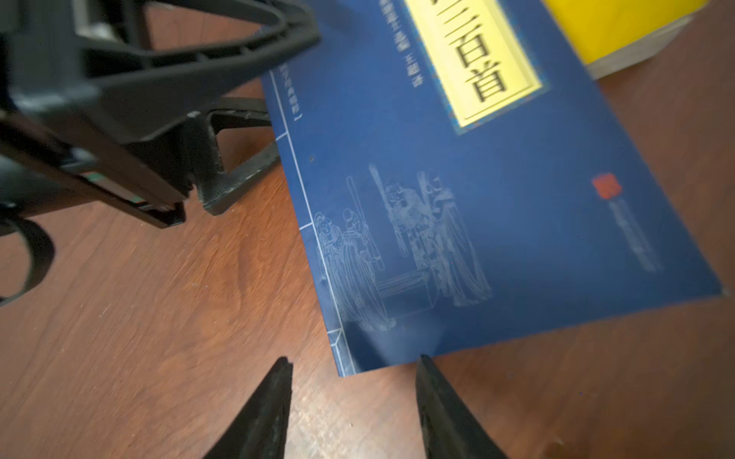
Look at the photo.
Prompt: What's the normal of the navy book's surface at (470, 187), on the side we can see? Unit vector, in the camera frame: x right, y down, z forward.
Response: x=-0.31, y=-0.12, z=-0.94

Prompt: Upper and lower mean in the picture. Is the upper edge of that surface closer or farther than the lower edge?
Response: farther

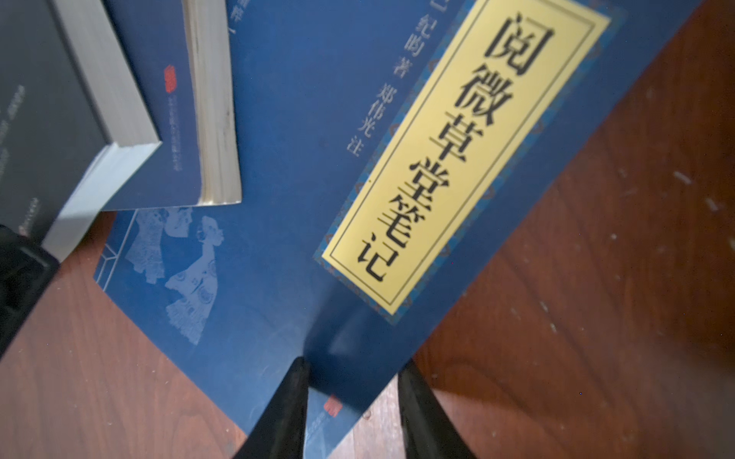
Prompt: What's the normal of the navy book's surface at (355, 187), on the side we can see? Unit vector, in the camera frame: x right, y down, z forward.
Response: x=-0.25, y=0.12, z=-0.96

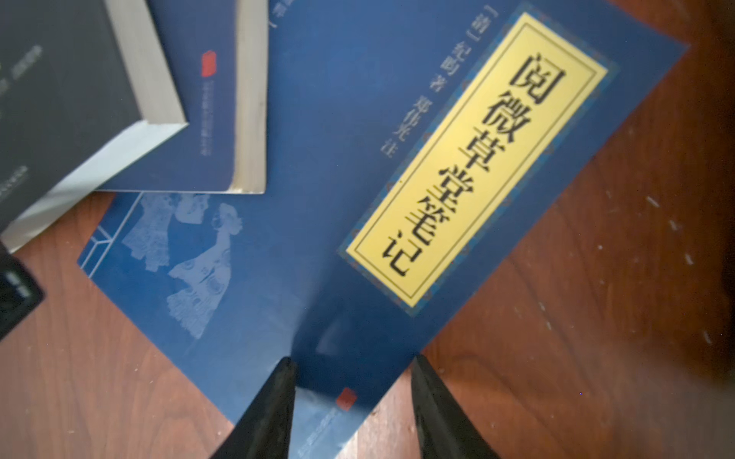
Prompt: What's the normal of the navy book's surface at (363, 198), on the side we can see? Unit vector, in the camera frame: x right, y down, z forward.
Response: x=-0.10, y=0.07, z=-0.99

